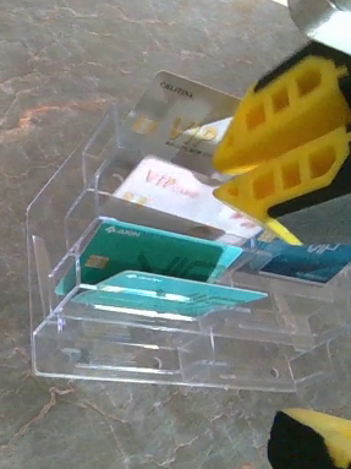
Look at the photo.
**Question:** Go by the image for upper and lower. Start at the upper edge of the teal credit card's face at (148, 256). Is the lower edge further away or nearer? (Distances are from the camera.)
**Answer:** further away

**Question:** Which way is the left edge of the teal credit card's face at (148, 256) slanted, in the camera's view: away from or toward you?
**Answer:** toward me

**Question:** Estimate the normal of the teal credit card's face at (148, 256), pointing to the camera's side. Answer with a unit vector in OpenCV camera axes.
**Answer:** x=0.35, y=0.70, z=-0.63

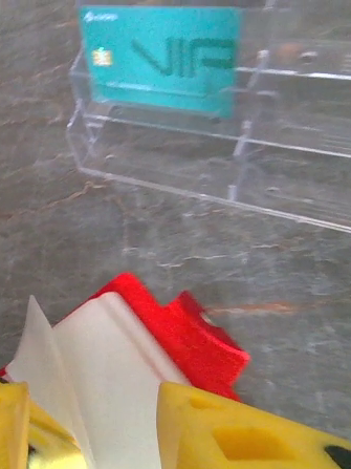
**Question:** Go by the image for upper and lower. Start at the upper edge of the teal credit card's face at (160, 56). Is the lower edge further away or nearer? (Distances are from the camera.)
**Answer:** further away

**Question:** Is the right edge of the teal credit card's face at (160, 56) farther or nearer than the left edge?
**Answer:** nearer

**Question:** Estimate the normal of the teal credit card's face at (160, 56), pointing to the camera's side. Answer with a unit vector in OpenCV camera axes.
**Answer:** x=-0.37, y=0.67, z=-0.64

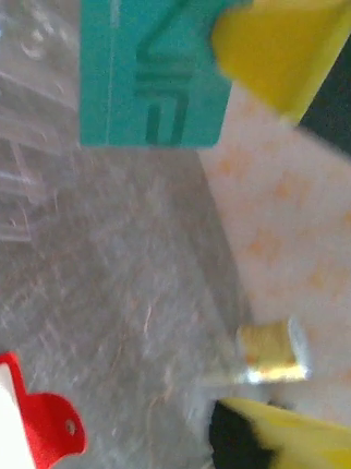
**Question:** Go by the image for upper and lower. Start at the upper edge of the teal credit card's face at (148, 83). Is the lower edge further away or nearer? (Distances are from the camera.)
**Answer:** further away

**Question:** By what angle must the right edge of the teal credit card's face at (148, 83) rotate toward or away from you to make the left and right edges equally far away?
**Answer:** 0 degrees

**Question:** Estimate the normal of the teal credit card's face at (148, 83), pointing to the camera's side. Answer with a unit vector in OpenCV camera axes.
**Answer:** x=0.03, y=0.58, z=-0.81

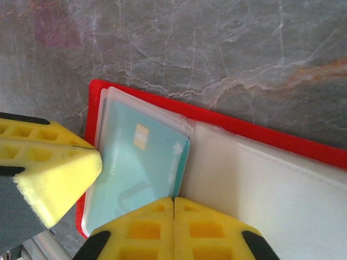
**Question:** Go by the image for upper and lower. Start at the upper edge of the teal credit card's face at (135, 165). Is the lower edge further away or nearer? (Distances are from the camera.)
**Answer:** further away

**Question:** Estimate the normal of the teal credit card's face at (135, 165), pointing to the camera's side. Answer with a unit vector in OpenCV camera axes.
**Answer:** x=-0.61, y=0.09, z=-0.79

